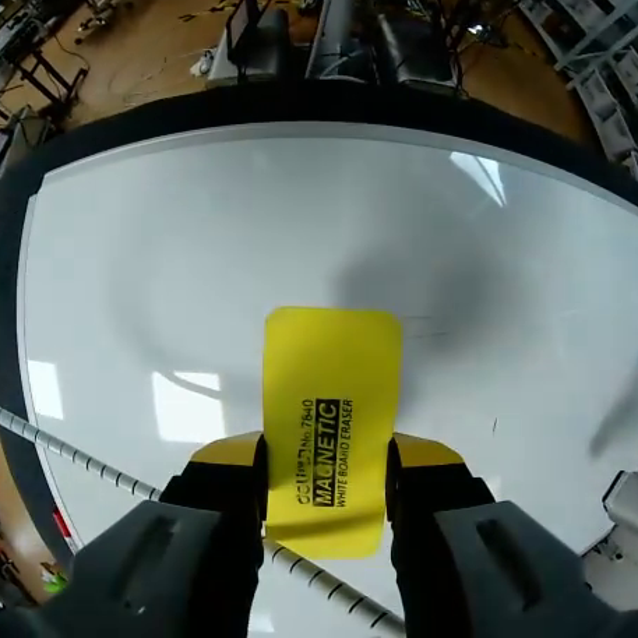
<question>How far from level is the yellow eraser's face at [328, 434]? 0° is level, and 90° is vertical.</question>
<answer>6°</answer>
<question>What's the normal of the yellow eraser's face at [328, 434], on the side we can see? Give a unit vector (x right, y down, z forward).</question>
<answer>x=-0.01, y=-0.08, z=-1.00</answer>
